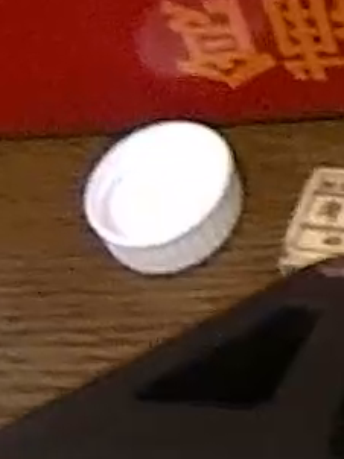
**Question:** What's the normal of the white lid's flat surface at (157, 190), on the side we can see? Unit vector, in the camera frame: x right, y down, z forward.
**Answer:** (-0.39, -0.58, -0.72)

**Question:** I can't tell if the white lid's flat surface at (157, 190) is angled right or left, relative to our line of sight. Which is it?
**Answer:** Left

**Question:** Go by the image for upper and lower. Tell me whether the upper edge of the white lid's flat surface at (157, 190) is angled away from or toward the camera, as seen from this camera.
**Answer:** Away

